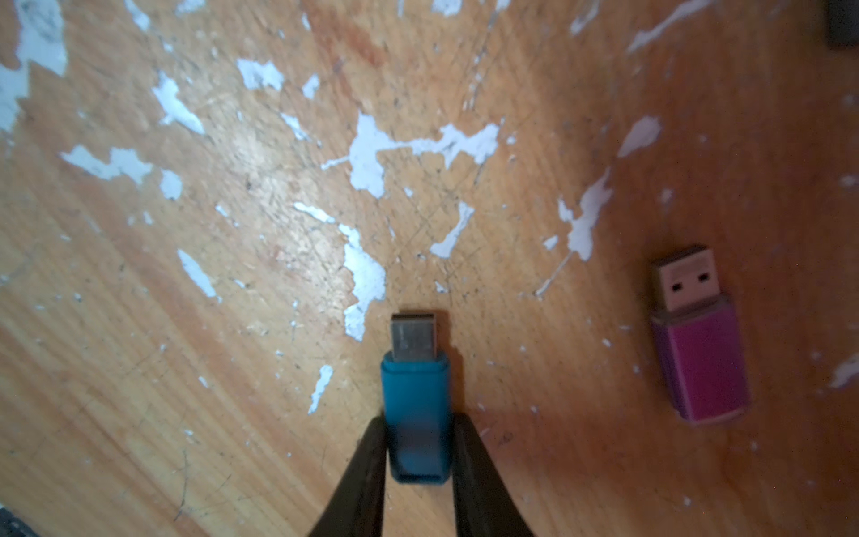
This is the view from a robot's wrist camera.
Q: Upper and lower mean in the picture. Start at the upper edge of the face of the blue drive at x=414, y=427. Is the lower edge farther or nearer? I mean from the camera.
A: Farther
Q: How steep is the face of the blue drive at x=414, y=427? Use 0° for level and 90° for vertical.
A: 4 degrees
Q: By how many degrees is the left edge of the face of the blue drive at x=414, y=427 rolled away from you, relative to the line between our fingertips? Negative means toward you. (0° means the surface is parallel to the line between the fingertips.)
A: 3
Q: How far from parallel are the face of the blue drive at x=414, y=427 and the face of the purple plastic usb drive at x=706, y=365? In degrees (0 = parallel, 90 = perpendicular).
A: 3 degrees
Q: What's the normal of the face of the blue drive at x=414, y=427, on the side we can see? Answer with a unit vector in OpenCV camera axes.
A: x=-0.04, y=0.27, z=-0.96
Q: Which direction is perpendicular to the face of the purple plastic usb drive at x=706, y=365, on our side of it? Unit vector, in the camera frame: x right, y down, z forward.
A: x=0.01, y=0.28, z=-0.96
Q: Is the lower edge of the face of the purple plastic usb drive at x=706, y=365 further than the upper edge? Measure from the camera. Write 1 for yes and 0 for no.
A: 1
